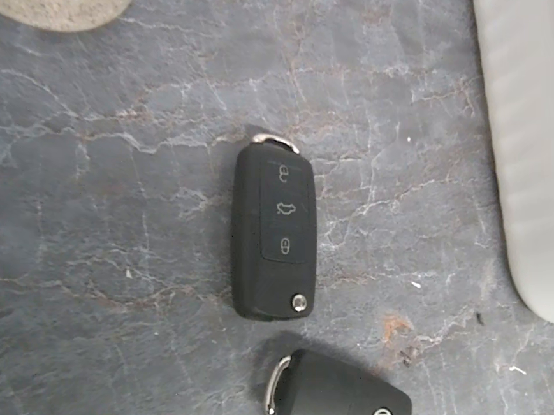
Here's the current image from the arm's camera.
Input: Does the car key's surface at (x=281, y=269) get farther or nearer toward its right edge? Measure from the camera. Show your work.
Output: Normal (right, down, forward): [0.41, -0.22, -0.89]
Result: Farther.
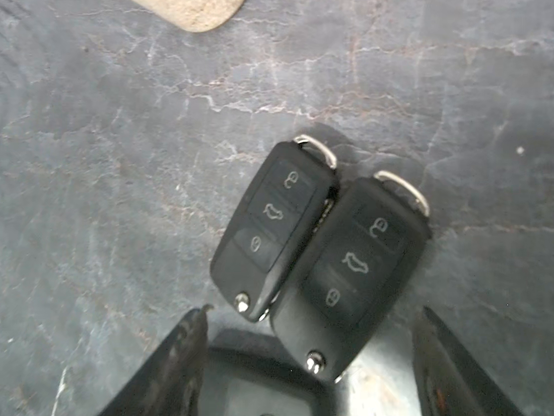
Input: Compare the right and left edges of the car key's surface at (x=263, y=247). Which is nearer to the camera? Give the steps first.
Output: Normal (right, down, forward): [-0.49, 0.03, -0.87]
Result: Right.
